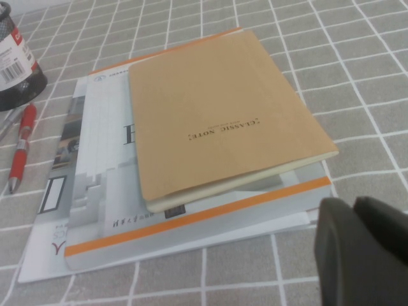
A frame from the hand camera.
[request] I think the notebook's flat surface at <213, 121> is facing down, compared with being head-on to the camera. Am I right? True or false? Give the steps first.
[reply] Normal (right, down, forward): [-0.22, -0.75, -0.63]
Result: False.
